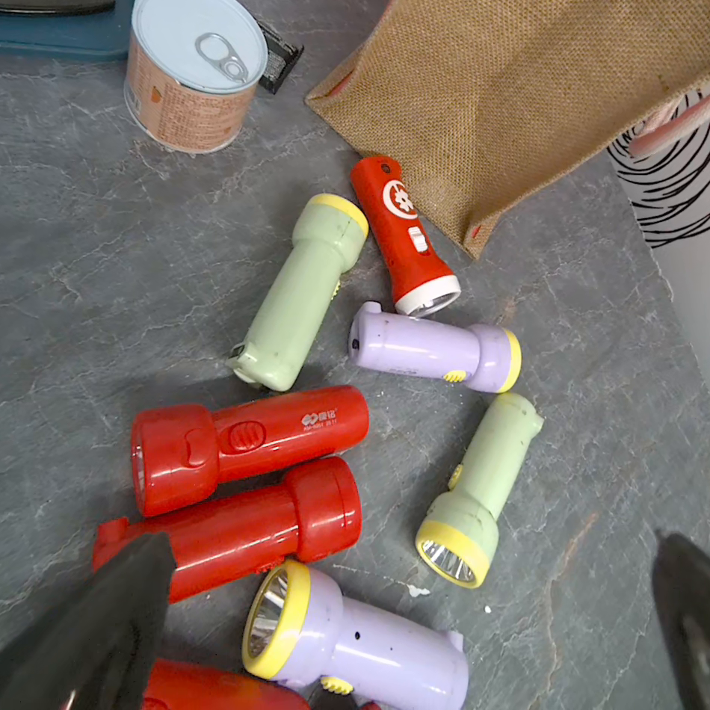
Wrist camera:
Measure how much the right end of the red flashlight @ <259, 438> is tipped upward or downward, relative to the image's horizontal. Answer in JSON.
{"direction": "up", "degrees": 15}
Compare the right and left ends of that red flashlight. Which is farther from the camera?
Right.
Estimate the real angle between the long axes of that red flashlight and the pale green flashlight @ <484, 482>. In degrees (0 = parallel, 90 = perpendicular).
33°.
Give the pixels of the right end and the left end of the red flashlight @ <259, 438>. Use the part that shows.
<368, 409> and <132, 473>
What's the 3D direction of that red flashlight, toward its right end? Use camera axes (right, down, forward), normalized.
[0.84, -0.14, 0.52]
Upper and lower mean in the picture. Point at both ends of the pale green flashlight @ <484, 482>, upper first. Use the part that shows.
<522, 397> and <443, 577>
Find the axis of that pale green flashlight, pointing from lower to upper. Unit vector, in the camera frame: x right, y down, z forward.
[0.55, -0.62, 0.56]
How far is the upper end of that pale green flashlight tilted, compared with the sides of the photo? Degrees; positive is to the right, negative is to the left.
24
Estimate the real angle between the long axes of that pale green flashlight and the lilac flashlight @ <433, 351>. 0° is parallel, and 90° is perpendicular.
53°.
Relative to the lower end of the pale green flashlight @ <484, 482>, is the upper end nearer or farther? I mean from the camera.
Farther.
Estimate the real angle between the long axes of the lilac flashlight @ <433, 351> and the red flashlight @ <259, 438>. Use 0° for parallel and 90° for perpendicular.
21°.
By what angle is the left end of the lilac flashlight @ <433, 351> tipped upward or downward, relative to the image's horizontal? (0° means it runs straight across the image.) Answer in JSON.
{"direction": "up", "degrees": 10}
